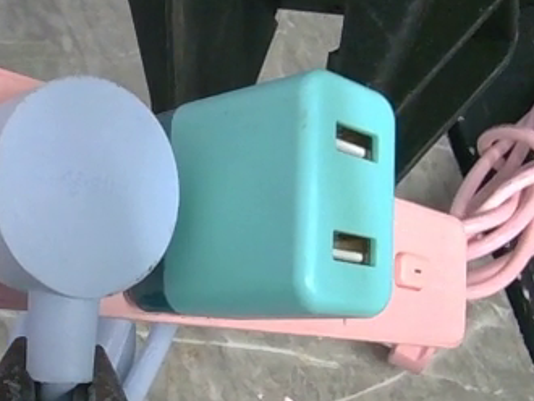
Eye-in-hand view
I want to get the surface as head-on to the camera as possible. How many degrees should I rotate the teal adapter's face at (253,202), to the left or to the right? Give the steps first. Normal (right, down, forward): x=-0.52, y=-0.21, z=-0.83
Result: turn it 33° to the right
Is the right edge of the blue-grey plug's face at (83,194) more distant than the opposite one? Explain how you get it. Normal (right, down, forward): x=0.57, y=-0.08, z=-0.82
Result: yes
